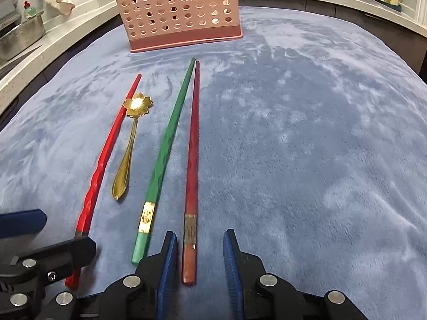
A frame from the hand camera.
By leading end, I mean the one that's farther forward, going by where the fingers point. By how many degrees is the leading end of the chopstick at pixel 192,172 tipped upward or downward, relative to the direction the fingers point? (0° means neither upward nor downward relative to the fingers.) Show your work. Ends: upper 197,60; lower 189,285
Axis, lower to upper (right, down, forward): (-0.03, -0.76, 0.65)
Fingers: (-0.05, -0.16, 0.99)
Result: 40 degrees up
